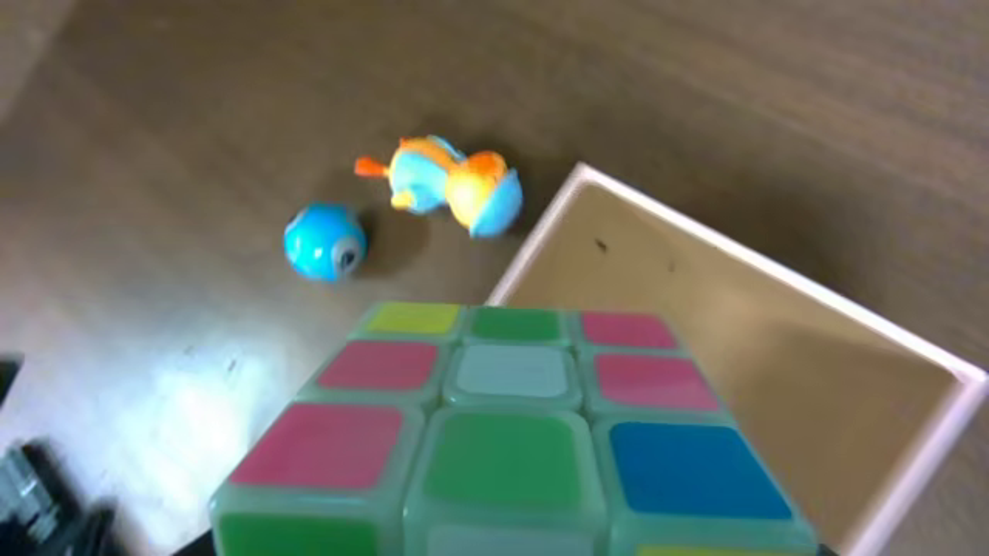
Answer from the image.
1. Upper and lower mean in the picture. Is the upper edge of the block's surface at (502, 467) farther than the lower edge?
Yep
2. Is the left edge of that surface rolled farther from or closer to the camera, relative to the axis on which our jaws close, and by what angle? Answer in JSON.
{"direction": "none", "degrees": 0}
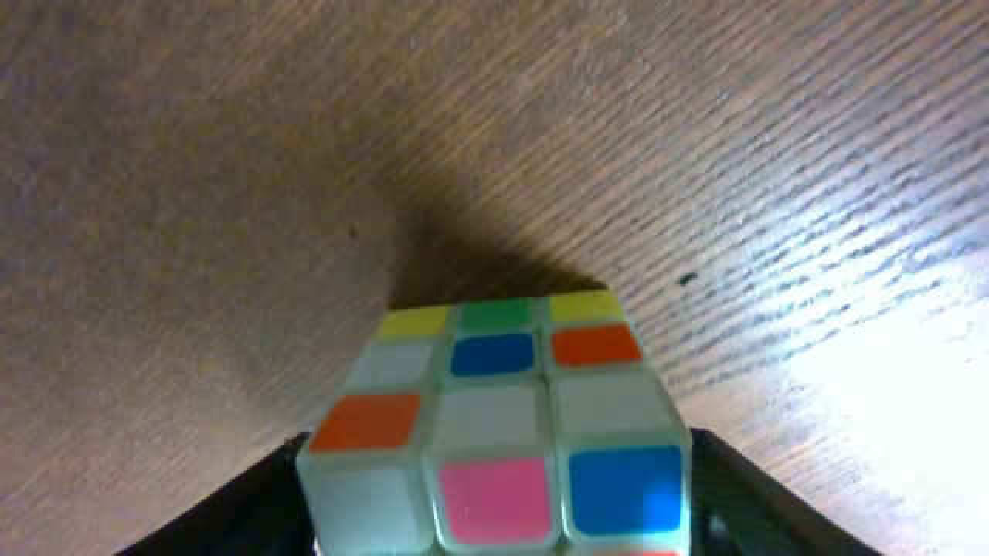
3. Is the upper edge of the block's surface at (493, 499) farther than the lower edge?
Nope
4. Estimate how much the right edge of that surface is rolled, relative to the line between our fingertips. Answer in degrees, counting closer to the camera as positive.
1
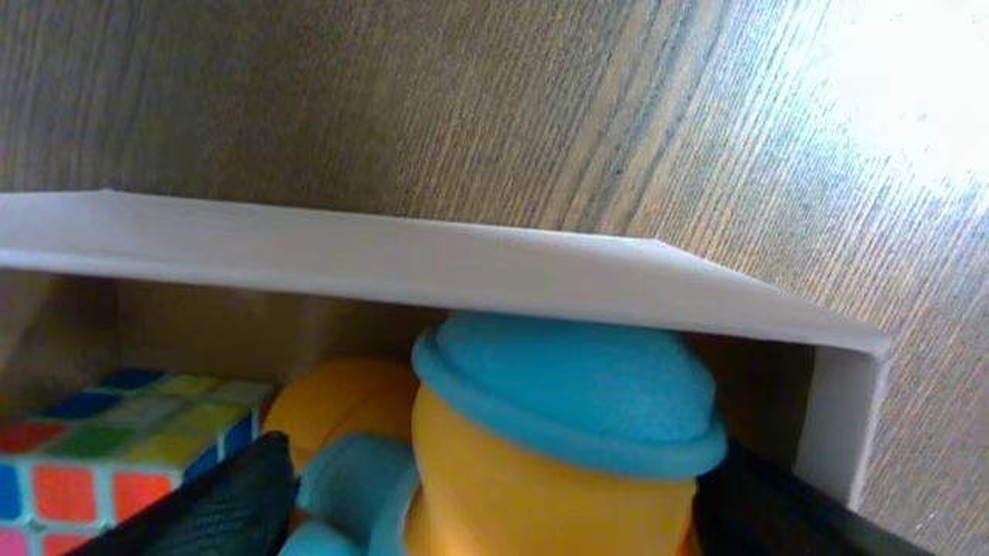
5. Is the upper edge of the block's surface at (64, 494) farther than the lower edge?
Nope
